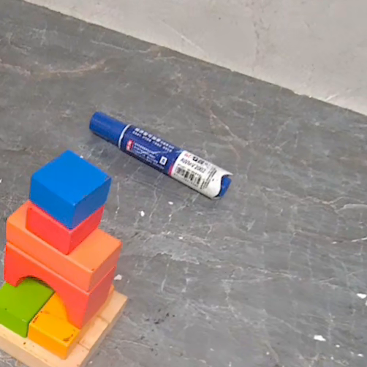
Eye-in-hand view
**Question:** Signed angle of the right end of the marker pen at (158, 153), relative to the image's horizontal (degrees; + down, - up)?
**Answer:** 28

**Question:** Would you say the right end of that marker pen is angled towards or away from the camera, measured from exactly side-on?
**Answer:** towards the camera

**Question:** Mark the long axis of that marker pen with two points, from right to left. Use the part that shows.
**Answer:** (227, 190) and (91, 118)

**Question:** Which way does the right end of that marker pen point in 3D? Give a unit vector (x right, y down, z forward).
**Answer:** x=0.83, y=0.46, z=-0.30

